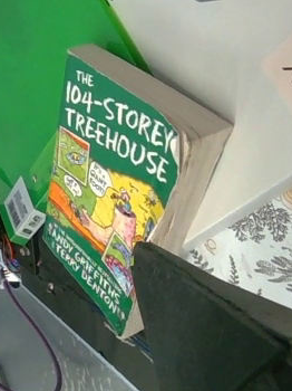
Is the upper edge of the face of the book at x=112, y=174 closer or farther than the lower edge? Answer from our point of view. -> Closer.
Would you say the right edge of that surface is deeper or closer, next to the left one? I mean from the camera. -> Closer.
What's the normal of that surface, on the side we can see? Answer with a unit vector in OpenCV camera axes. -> x=-0.73, y=0.29, z=-0.62
